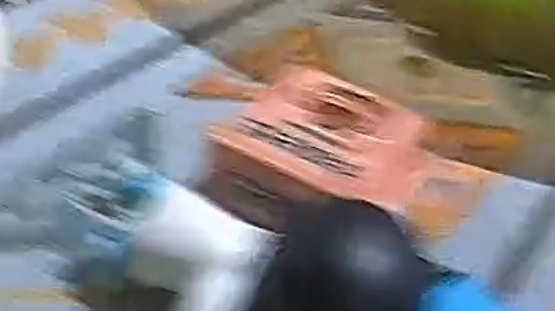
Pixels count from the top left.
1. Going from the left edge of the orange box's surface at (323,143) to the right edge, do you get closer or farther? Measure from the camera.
farther
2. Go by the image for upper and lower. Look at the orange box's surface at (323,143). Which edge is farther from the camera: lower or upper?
upper
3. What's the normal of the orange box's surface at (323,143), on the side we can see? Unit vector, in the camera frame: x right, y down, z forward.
x=0.20, y=-0.82, z=-0.54
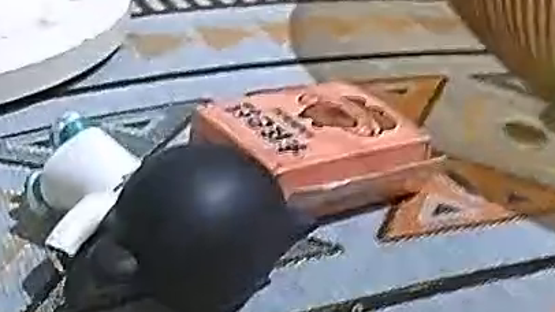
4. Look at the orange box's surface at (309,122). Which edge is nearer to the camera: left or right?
left
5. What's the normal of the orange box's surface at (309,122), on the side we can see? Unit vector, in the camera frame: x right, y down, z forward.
x=0.12, y=-0.85, z=-0.51
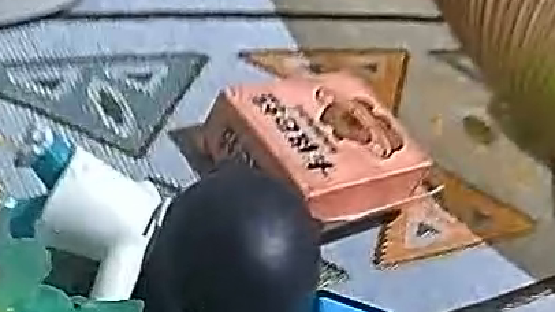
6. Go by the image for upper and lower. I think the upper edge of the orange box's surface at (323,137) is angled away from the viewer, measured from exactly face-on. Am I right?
yes
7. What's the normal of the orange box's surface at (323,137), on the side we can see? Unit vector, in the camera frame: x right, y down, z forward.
x=0.42, y=-0.70, z=-0.58
